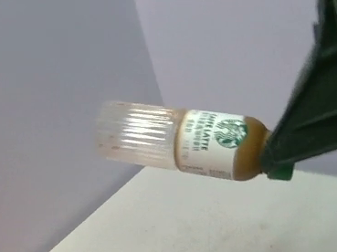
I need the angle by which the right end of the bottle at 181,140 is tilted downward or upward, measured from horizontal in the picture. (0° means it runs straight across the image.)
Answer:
Down by 8°.
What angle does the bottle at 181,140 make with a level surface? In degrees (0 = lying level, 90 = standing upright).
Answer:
10°.
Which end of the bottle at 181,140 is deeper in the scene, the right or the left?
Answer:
Left.
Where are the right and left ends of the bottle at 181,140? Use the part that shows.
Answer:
265,152 and 96,128
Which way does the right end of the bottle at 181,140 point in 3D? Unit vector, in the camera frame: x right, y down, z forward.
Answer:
(0.92, 0.12, -0.38)
